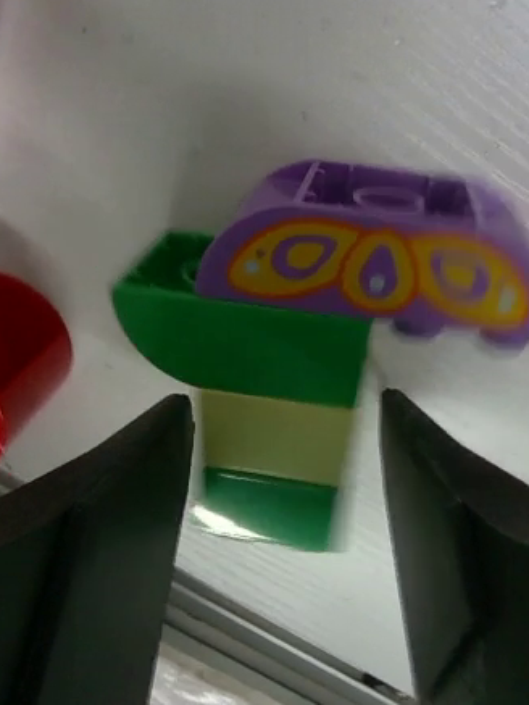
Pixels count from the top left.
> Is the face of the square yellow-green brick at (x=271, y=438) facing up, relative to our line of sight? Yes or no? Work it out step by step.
Normal (right, down, forward): [-0.14, 0.61, -0.78]
Result: no
